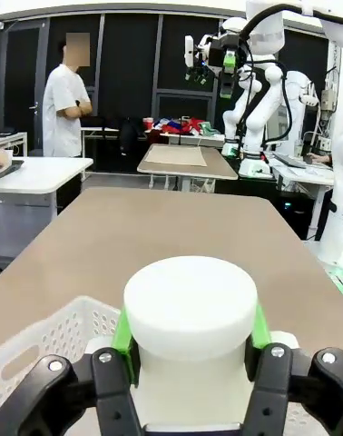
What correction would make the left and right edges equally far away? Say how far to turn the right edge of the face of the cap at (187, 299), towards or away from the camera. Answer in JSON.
{"turn": "none", "degrees": 0}
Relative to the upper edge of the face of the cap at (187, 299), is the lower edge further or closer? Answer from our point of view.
closer
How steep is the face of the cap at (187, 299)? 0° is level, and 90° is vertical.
6°
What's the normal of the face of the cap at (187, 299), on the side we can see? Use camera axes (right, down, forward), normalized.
[-0.02, -0.92, -0.39]
